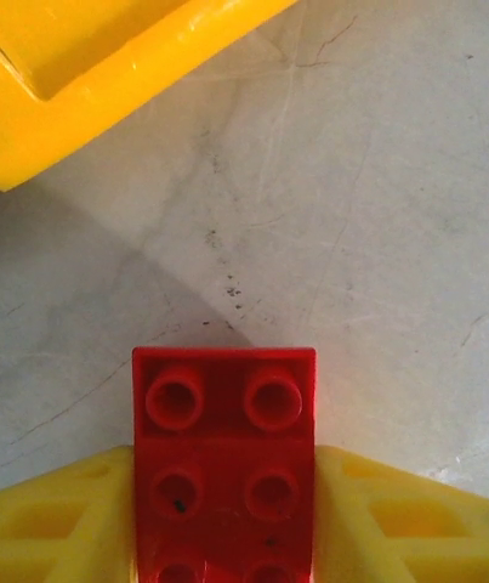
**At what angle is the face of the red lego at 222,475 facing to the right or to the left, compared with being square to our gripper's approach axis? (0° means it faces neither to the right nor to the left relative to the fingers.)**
left by 2°

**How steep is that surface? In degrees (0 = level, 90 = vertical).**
5°

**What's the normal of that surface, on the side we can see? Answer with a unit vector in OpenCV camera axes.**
(0.02, 0.02, -1.00)

